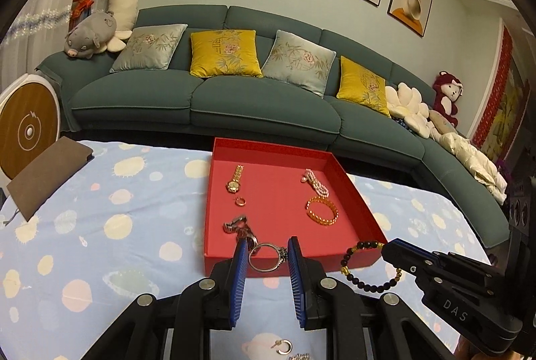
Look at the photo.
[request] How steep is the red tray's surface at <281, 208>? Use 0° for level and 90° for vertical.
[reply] 0 deg.
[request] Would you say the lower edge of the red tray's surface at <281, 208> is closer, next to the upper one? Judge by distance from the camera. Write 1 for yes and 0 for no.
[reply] 1
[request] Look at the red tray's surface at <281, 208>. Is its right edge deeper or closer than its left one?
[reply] Deeper.
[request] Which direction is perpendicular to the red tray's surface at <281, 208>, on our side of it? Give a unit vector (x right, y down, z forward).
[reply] (0.22, -0.77, -0.60)
